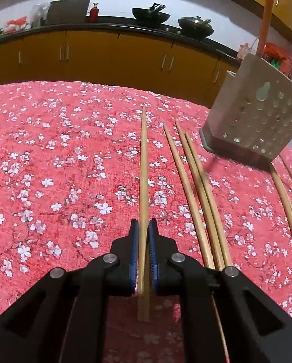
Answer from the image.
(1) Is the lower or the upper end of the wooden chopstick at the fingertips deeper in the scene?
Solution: upper
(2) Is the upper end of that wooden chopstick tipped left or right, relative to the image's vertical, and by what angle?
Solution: 0°
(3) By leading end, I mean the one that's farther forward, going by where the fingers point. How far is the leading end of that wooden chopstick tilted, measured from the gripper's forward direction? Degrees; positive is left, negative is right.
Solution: 0
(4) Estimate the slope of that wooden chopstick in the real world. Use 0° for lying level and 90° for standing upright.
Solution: 2°
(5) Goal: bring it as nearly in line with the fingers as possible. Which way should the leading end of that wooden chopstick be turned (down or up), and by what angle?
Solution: turn it down by 34°
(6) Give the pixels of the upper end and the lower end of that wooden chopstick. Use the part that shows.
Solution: (143, 105) and (143, 321)
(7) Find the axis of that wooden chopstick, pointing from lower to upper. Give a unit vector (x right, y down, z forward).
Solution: [-0.01, -0.75, 0.66]
